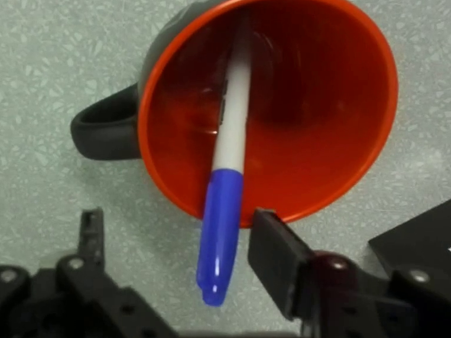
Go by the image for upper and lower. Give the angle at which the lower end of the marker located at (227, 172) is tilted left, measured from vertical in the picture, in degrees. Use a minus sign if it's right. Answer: 8
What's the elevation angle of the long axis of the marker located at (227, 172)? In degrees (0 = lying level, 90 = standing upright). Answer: 49°
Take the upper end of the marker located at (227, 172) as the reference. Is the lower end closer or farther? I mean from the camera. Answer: closer
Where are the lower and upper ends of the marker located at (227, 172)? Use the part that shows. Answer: (209, 305) and (245, 33)
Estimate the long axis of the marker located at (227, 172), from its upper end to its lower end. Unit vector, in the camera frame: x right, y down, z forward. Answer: x=-0.11, y=0.88, z=-0.47
